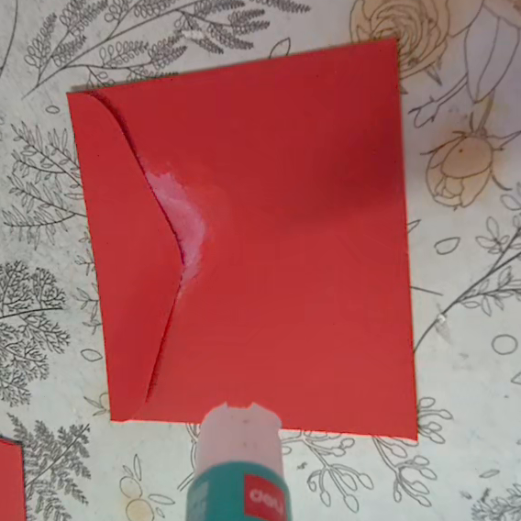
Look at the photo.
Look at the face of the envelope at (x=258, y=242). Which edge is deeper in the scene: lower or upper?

Lower

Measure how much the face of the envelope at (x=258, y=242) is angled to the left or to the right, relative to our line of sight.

19° left

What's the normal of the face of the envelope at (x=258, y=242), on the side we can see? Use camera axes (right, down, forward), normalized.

[-0.31, 0.21, -0.93]

